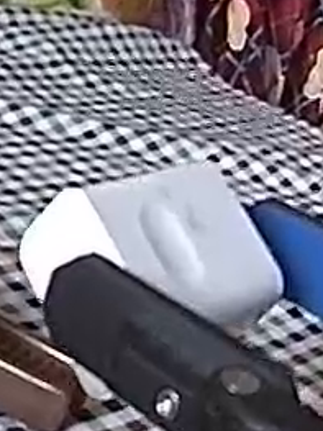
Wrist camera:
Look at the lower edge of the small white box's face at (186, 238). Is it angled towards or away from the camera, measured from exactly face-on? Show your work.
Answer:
Normal (right, down, forward): x=0.60, y=-0.55, z=-0.58
Result: Towards the camera
